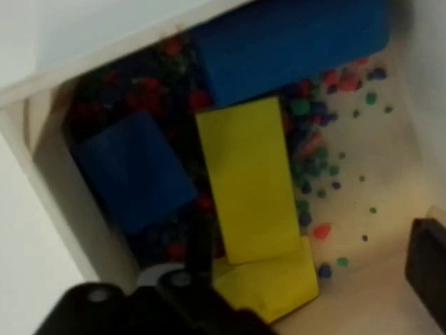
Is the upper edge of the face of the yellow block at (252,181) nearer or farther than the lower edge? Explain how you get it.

Normal (right, down, forward): [0.12, 0.26, -0.96]
Result: Nearer.

